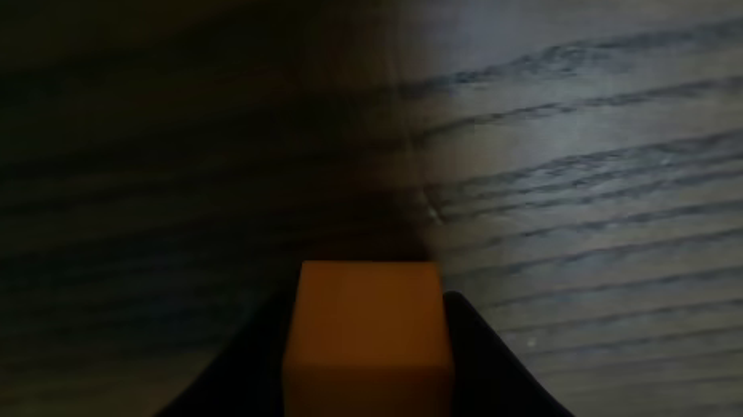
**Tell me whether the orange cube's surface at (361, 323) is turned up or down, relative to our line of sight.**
Up

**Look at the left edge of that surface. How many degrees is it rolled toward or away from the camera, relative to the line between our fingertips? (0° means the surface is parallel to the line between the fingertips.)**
Toward by 2°

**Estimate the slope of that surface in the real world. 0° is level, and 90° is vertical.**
84°

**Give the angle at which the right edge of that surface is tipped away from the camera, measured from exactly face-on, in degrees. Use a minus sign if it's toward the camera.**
1

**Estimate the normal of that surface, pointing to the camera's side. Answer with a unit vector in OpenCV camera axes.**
[0.03, -0.83, -0.56]

